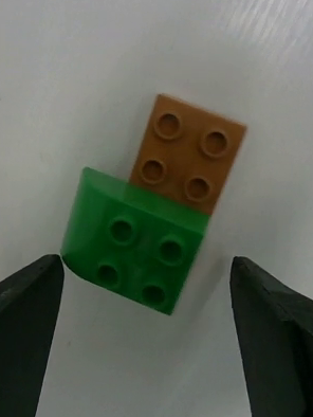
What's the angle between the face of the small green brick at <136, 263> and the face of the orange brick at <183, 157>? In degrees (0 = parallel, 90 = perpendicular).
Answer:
8°
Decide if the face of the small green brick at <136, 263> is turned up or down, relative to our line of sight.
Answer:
Down
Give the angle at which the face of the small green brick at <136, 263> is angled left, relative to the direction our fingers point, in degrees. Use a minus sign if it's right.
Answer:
7
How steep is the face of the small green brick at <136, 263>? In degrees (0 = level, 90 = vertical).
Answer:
2°
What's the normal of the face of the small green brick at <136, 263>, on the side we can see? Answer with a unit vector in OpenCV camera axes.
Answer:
x=-0.13, y=0.36, z=-0.93
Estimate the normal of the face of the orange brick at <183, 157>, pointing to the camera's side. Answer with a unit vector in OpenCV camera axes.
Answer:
x=-0.12, y=0.23, z=-0.97
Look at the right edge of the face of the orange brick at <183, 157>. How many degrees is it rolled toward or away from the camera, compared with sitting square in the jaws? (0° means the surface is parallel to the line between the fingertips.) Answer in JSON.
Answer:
{"direction": "toward", "degrees": 6}
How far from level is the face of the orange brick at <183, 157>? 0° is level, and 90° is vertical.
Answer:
5°
